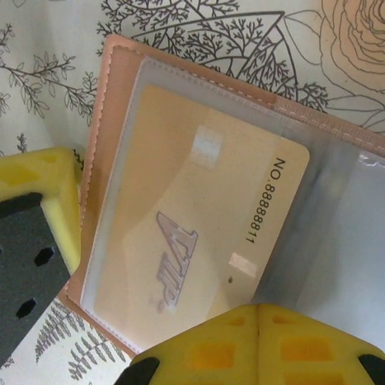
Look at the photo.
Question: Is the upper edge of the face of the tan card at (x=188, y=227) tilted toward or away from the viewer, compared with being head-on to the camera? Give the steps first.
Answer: Normal (right, down, forward): [-0.55, 0.13, -0.83]
Result: Toward the viewer

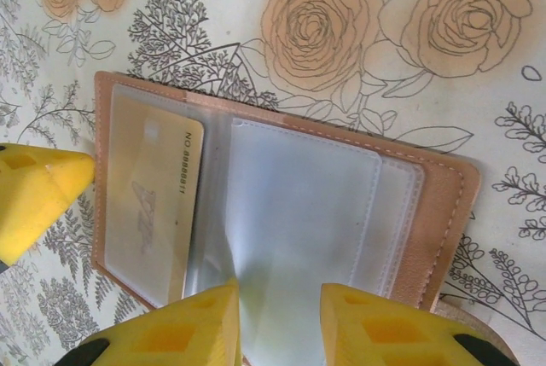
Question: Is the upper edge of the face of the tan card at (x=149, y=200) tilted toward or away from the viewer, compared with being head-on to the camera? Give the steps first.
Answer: Normal (right, down, forward): [-0.56, 0.18, -0.81]
Result: Toward the viewer

